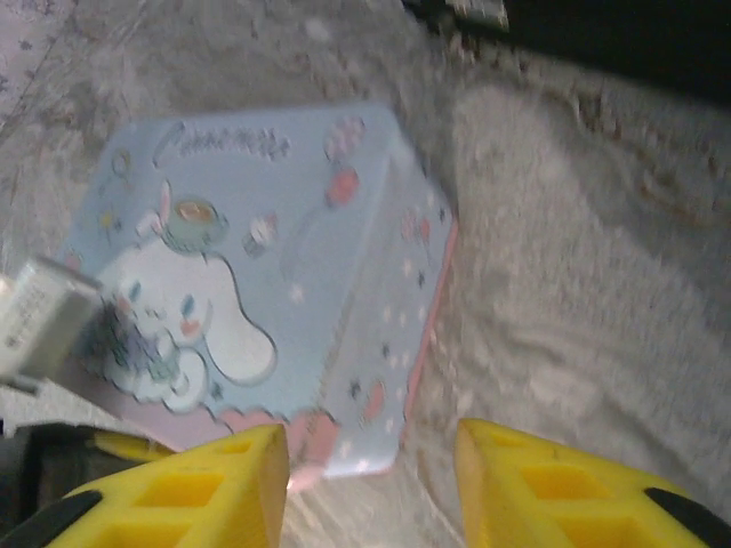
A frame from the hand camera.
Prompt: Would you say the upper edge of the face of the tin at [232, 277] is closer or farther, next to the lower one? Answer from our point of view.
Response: Farther.

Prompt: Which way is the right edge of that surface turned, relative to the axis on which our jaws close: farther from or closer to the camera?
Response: Closer.

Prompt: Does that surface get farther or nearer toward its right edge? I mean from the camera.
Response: Nearer.

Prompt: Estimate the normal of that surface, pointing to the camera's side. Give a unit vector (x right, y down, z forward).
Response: x=-0.46, y=-0.31, z=-0.83

